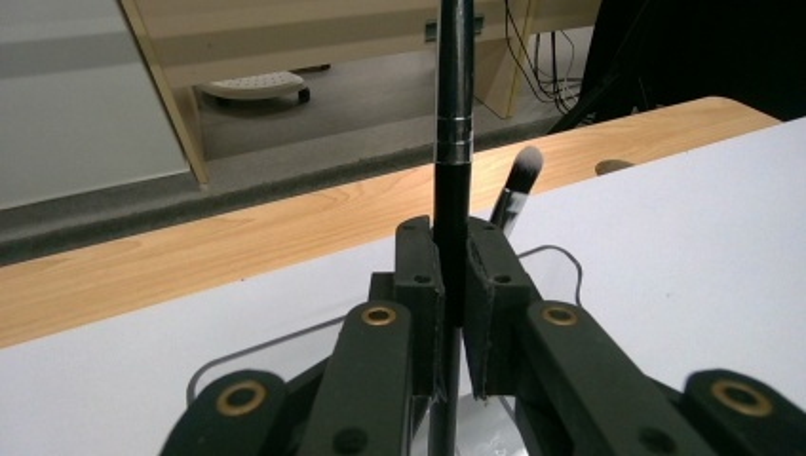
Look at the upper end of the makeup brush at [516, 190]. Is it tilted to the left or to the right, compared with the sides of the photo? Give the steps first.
Ends: upper [536, 148]; lower [497, 230]
Result: right

